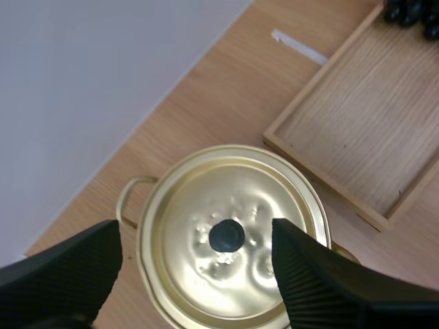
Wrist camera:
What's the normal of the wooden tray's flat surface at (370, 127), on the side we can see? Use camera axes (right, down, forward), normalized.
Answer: (-0.26, -0.28, -0.93)
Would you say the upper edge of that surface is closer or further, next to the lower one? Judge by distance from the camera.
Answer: further
